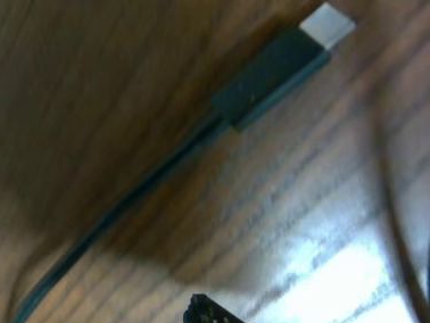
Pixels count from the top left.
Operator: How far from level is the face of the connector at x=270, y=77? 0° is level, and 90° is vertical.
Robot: 15°.
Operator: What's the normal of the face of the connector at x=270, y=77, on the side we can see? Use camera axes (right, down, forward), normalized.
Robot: (-0.10, -0.03, -0.99)
